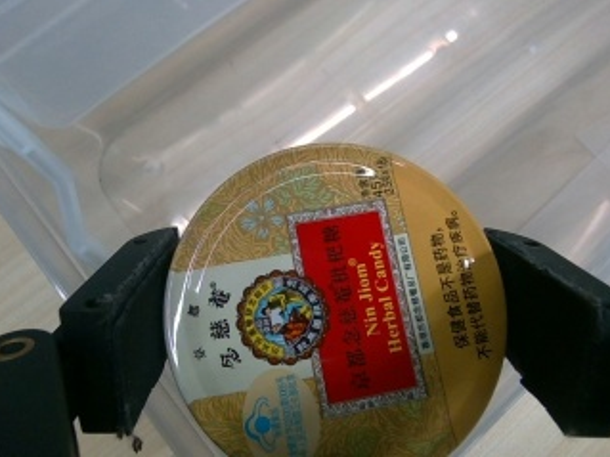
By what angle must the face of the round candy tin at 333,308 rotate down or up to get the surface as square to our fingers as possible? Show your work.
Normal (right, down, forward): x=0.06, y=-0.11, z=-0.99
Fingers: x=-0.03, y=-0.32, z=0.95
Result: turn it down by 25 deg
